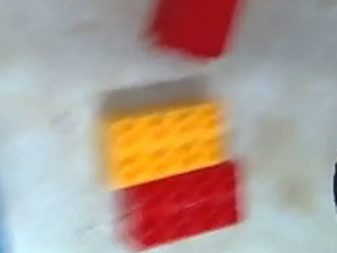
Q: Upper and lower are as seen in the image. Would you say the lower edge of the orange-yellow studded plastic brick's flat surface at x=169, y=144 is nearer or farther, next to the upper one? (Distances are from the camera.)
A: farther
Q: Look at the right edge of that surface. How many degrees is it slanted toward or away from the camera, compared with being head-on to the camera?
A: 31 degrees away
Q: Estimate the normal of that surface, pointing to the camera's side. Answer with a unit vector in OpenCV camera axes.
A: (0.51, 0.18, -0.84)
